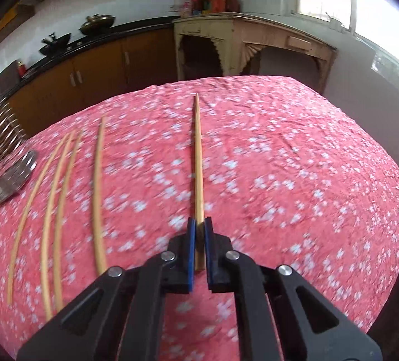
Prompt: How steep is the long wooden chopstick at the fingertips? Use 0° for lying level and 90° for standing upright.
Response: 0°

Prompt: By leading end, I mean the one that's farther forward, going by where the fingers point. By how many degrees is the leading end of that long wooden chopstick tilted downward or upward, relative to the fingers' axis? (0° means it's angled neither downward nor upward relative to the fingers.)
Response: upward by 37°

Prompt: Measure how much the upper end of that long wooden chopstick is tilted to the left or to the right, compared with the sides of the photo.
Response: to the left by 1°

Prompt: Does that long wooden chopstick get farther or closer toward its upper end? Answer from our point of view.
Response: farther

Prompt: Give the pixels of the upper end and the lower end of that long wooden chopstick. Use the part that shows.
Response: (197, 93) and (200, 270)

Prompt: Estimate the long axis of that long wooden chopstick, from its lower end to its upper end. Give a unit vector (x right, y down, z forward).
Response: [-0.02, -0.79, 0.62]

